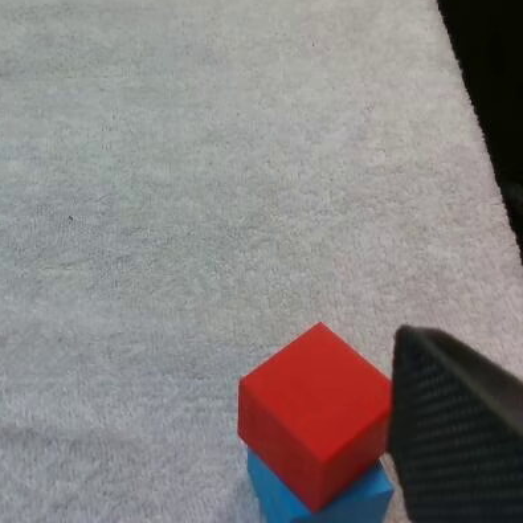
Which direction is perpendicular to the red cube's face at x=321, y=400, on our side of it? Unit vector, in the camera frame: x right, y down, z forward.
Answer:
x=0.02, y=-0.66, z=-0.76
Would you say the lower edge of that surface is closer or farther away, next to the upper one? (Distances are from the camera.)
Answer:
closer
